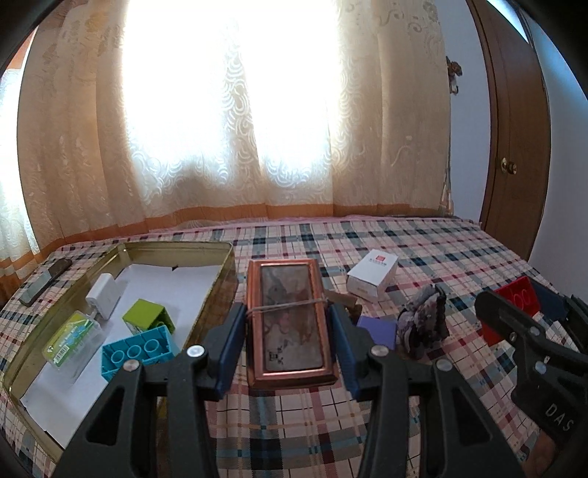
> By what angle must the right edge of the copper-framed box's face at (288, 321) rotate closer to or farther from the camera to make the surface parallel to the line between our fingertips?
turn it closer to the camera by 2 degrees
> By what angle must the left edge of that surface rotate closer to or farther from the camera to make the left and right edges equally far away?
turn it farther from the camera by 3 degrees
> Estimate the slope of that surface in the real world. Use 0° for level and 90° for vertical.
22 degrees
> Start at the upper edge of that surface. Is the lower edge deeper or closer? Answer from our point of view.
closer
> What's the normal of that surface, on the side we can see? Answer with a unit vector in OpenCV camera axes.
(0.07, -0.68, -0.73)
